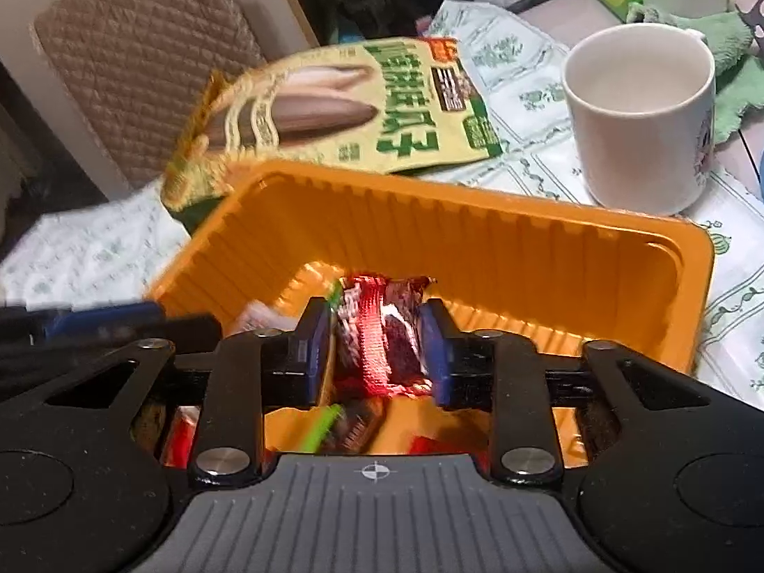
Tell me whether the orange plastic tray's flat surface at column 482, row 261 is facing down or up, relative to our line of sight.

Down

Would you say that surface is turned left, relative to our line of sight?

Yes

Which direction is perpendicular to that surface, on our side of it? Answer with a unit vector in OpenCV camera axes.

(-0.58, 0.61, -0.54)

